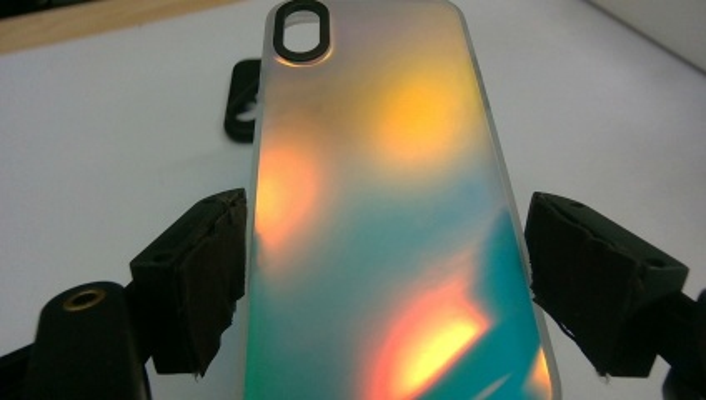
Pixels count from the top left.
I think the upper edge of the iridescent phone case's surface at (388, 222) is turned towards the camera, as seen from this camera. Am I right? no
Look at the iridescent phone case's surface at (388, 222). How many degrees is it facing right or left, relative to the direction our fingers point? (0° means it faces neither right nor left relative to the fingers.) 5 degrees right
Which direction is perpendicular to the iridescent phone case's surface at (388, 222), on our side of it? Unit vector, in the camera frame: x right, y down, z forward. x=0.06, y=-0.42, z=-0.91
